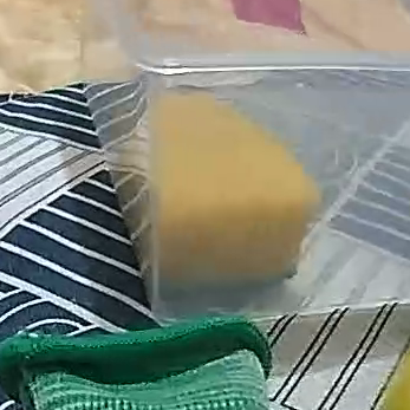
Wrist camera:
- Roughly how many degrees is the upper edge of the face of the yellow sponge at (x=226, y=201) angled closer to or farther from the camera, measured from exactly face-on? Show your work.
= Normal (right, down, forward): [0.19, 0.60, -0.78]
Result: closer to the camera by 37 degrees
